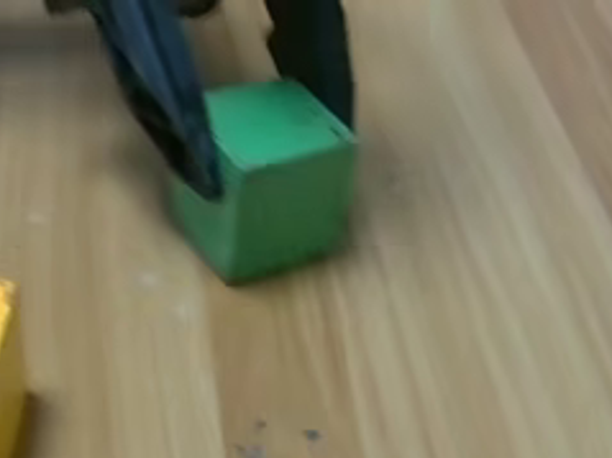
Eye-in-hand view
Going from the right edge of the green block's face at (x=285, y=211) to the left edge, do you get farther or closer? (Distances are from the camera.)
closer

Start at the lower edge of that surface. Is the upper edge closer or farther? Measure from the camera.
closer

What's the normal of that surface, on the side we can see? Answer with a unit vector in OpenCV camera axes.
[0.52, 0.52, -0.68]

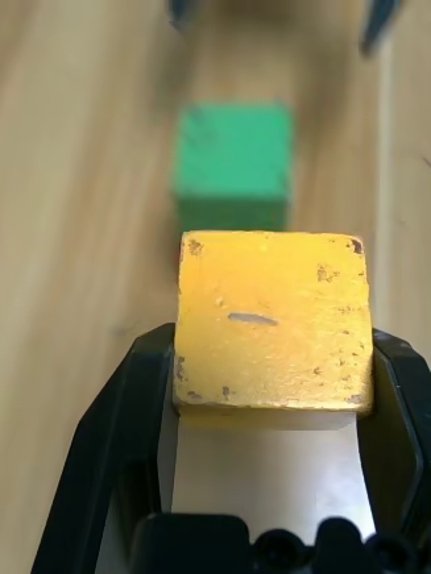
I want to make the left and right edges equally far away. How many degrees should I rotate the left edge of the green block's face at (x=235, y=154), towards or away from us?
turn it 3° towards us

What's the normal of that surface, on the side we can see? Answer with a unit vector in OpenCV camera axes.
[-0.07, -0.44, -0.90]

